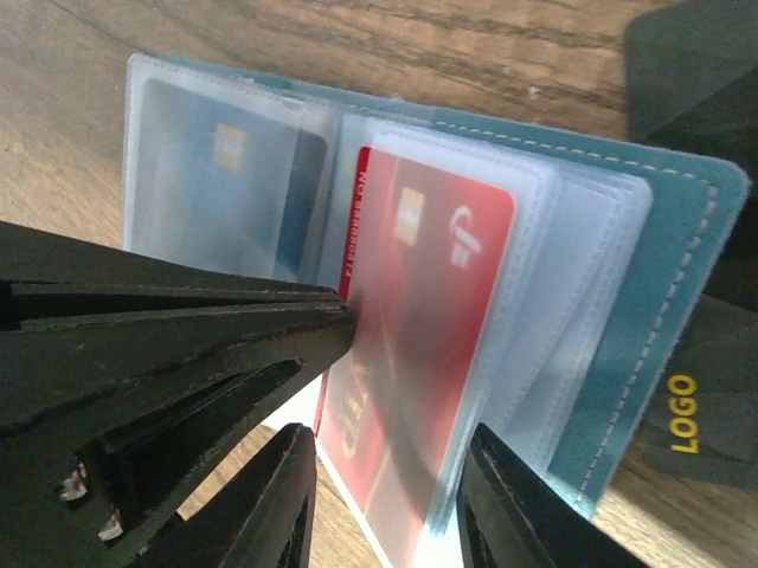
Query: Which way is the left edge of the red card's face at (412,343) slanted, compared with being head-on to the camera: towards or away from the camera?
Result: away from the camera
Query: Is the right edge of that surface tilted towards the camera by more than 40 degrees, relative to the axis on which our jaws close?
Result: yep
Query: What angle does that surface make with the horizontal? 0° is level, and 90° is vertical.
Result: 21 degrees
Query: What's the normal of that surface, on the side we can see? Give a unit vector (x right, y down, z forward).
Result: (-0.83, 0.05, -0.56)
